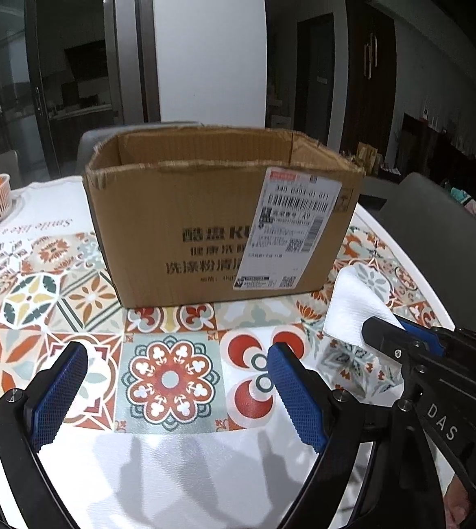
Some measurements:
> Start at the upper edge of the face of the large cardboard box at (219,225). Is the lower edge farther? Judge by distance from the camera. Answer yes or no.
Yes
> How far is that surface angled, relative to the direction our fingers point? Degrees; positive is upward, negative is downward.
-29
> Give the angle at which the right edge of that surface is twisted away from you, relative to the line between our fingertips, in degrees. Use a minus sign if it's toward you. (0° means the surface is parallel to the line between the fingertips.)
4
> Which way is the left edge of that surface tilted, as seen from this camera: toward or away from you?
Toward me
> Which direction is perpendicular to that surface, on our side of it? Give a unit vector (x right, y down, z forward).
(0.24, 0.67, -0.70)
